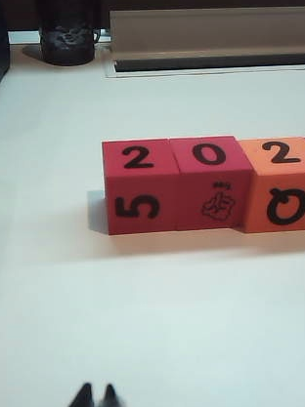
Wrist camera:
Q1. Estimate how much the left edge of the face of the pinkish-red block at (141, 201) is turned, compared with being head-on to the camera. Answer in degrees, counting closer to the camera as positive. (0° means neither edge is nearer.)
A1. 7

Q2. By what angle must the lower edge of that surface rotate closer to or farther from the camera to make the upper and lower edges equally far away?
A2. Turn it closer to the camera by 36 deg.

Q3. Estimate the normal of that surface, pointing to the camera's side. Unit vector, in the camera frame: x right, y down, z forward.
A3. [0.12, 0.58, -0.80]

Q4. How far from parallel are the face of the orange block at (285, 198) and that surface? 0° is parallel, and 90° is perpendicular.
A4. 1 deg.

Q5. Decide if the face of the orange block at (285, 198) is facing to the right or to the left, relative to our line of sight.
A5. Right.

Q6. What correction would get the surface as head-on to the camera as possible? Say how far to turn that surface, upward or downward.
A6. Turn it up by 37 deg.

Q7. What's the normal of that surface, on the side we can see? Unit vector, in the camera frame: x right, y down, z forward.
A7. [0.12, 0.57, -0.81]

